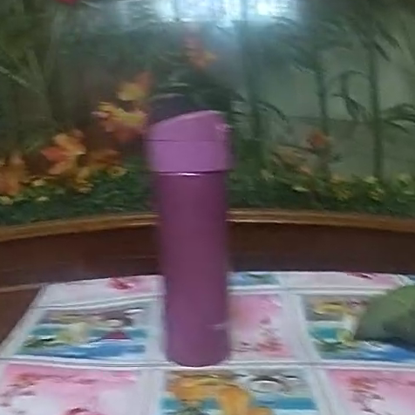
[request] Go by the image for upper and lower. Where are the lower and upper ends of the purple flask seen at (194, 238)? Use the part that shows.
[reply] (198, 366) and (187, 111)
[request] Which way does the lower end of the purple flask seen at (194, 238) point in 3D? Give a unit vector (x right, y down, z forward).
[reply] [0.02, 0.99, 0.16]
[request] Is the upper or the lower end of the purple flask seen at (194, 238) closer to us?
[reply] upper
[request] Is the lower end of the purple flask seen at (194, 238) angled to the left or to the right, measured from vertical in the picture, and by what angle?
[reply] 3 degrees right
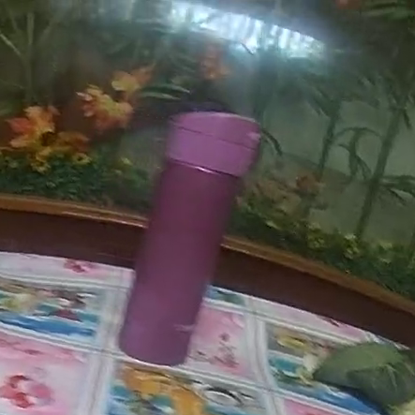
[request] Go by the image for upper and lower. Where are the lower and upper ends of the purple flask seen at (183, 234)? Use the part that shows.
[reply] (148, 363) and (219, 109)
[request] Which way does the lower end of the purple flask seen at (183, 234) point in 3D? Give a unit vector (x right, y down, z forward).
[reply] [-0.27, 0.95, 0.12]
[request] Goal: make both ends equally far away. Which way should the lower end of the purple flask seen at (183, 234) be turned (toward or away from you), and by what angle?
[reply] turn it 11 degrees toward me
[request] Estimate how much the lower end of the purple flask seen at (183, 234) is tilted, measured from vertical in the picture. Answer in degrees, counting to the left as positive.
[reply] 16
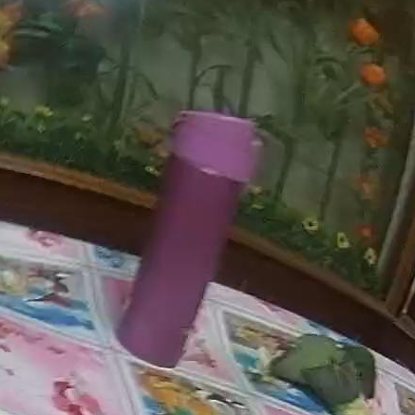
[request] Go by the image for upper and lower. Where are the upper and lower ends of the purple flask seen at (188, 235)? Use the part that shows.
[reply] (223, 108) and (142, 361)
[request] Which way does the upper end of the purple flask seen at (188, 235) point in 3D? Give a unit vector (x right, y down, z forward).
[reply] [0.37, -0.92, -0.12]
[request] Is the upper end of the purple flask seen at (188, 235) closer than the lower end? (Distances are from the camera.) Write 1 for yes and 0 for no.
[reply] 1
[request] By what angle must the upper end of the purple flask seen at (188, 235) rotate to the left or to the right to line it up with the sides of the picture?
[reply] turn it 18 degrees left
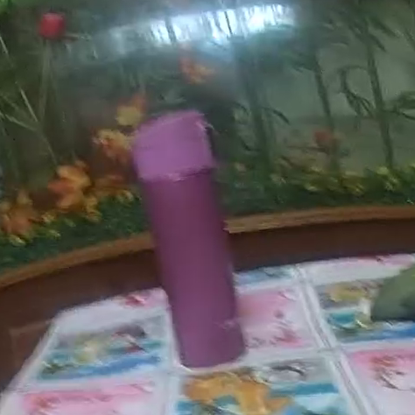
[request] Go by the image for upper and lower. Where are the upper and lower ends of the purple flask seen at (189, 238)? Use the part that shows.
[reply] (162, 114) and (213, 365)
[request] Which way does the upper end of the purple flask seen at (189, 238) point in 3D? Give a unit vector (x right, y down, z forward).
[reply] [-0.17, -0.98, -0.14]
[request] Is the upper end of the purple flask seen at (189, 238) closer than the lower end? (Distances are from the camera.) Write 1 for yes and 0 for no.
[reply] 1
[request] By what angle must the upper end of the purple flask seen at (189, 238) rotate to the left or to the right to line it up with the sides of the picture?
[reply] turn it 12 degrees right
